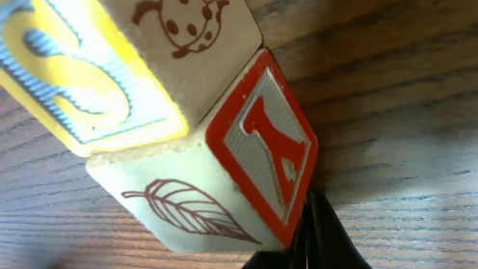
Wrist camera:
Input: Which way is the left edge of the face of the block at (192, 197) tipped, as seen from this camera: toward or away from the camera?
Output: away from the camera
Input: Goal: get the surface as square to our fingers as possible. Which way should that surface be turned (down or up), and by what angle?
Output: turn it up by 10°
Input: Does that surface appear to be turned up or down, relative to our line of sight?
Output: down
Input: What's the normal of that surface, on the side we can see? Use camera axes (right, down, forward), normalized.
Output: x=-0.30, y=0.66, z=-0.69
